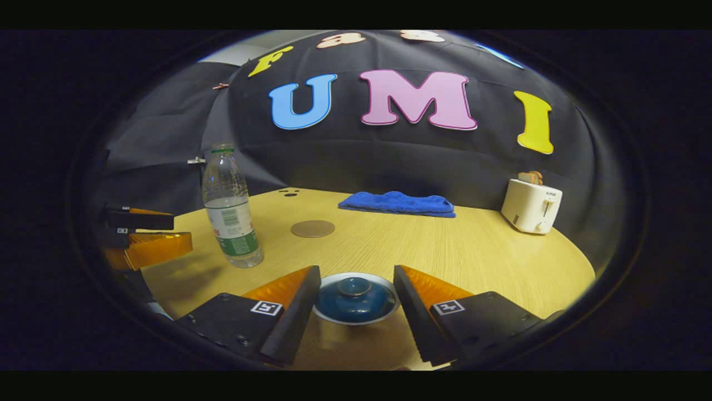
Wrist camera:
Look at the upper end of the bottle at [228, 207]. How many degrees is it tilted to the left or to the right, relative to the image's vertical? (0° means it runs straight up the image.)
13 degrees to the left
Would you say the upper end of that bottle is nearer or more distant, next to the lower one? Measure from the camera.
Nearer
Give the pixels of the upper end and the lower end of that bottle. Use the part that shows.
[220, 144] and [248, 268]
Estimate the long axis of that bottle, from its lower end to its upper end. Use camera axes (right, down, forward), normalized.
[0.00, -0.96, -0.27]
